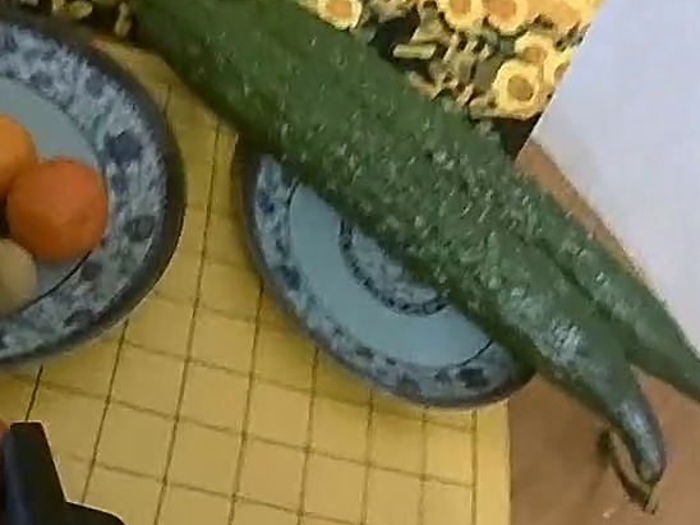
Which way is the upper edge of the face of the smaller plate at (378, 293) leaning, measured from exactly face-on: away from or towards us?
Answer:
away from us
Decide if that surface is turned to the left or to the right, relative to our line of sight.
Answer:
to the right
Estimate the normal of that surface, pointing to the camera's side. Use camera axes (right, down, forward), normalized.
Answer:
x=0.42, y=-0.56, z=-0.72
